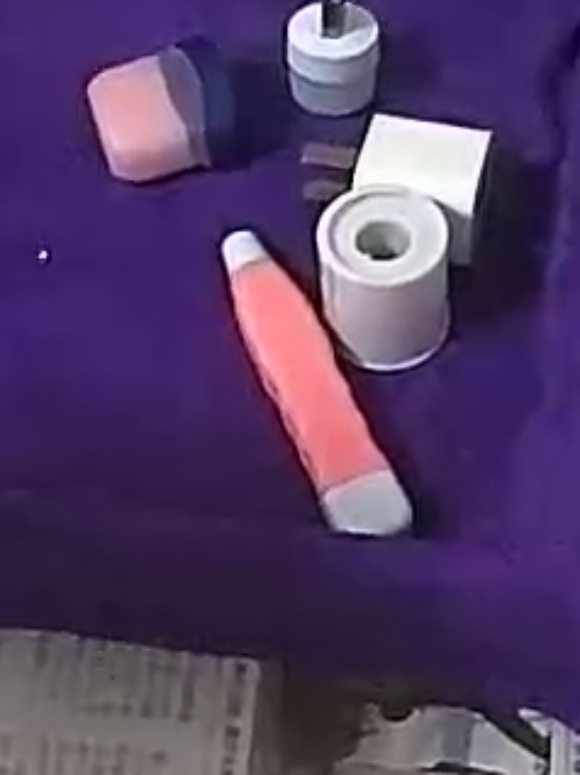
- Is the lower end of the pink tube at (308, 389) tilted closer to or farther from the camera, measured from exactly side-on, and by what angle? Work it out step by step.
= Ends: lower (383, 543); upper (234, 234)
Axis, upper to lower (right, down, forward): [0.36, 0.75, -0.55]
Result: 34 degrees closer
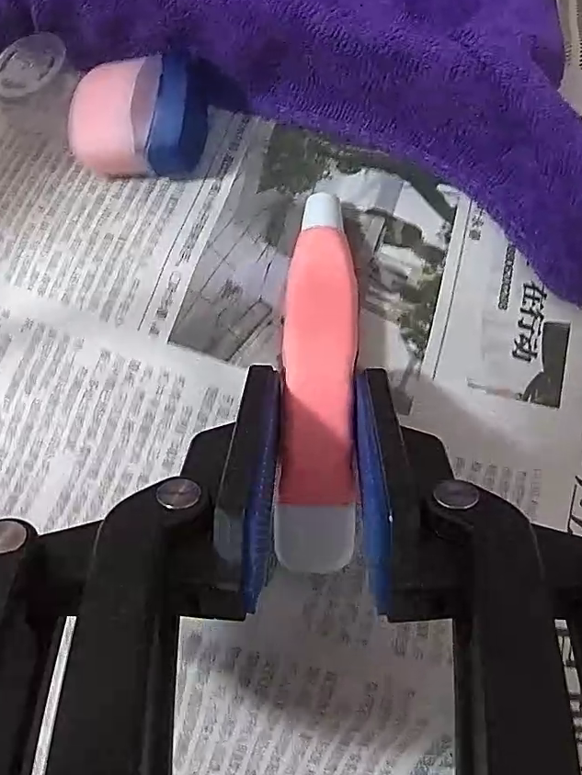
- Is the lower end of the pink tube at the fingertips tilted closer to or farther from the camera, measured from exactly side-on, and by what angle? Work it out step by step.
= Ends: lower (314, 572); upper (325, 193)
Axis, upper to lower (right, down, forward): [-0.04, 0.98, -0.20]
Result: 13 degrees closer
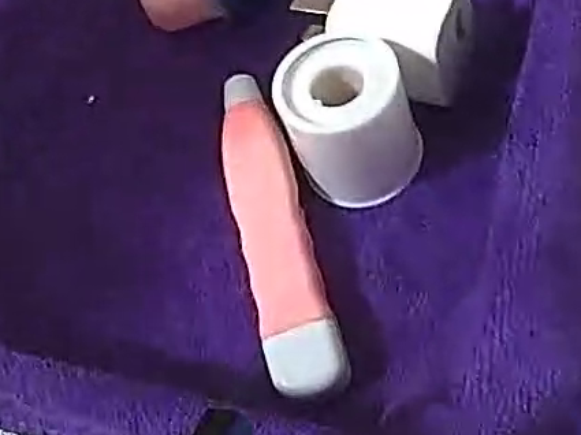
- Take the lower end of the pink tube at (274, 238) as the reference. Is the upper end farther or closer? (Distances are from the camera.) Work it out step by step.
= Ends: upper (238, 76); lower (314, 399)
Axis, lower to upper (right, down, forward): [-0.20, -0.81, 0.55]
Result: farther
